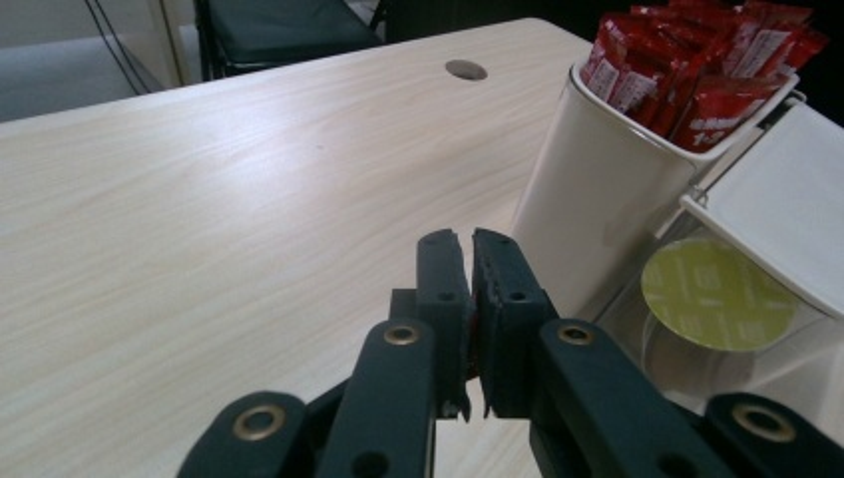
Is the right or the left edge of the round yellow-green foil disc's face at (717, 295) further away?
Left.

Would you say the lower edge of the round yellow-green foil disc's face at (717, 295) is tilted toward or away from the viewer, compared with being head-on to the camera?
Away.

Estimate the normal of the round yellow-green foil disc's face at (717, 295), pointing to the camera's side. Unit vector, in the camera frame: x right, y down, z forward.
[-0.65, 0.47, -0.60]

